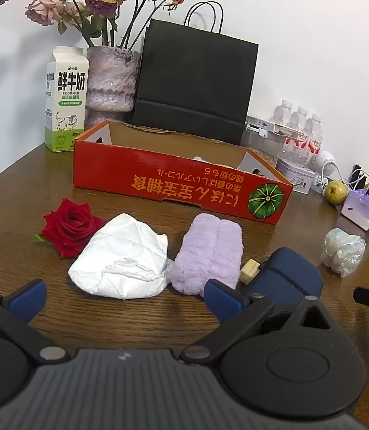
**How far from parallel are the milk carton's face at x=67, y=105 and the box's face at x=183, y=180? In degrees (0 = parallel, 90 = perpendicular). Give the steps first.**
Normal (right, down, forward): x=0.68, y=0.47, z=-0.57
Other normal: x=0.07, y=0.52, z=-0.85
Result: 39 degrees.

